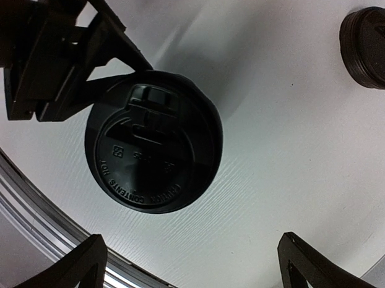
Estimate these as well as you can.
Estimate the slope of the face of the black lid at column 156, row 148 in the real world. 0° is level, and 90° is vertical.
4 deg
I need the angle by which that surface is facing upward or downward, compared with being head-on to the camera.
Down by 13 deg
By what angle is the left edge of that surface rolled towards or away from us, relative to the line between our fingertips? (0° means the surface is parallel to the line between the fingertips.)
Away by 4 deg
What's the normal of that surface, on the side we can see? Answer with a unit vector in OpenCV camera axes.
[-0.07, 0.20, -0.98]
